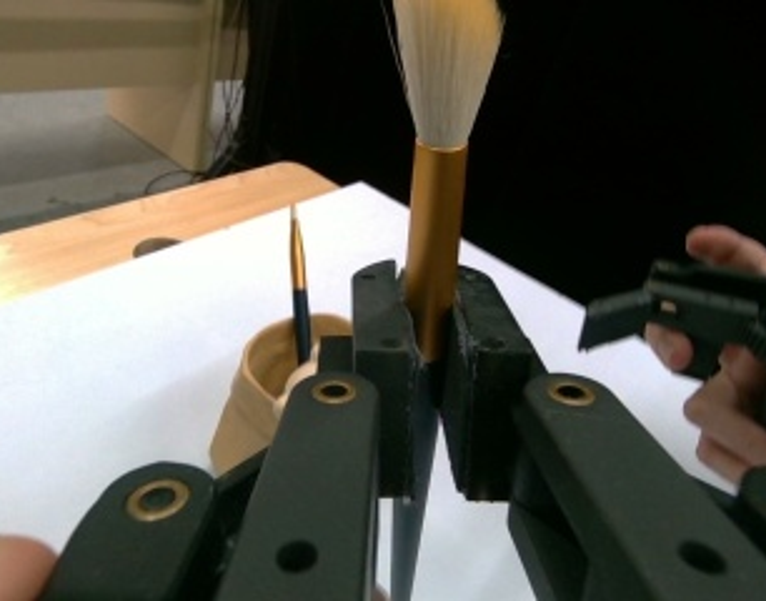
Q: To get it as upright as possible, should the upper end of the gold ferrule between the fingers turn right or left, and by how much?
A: turn it right by 18°
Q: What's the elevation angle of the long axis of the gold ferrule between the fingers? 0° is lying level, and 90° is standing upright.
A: 68°
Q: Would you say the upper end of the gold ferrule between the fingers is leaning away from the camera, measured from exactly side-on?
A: no
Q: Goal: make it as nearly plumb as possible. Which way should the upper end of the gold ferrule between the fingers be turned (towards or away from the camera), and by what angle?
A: turn it towards the camera by 13°
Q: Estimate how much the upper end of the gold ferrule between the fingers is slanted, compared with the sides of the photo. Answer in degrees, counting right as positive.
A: 3
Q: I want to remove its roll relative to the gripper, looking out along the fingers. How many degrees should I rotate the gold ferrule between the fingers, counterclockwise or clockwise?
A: turn it counterclockwise by 1°
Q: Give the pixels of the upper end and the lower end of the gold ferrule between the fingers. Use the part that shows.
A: 439,144 and 427,359
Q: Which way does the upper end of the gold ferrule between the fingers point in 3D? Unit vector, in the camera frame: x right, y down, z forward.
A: (0.03, -0.94, -0.34)
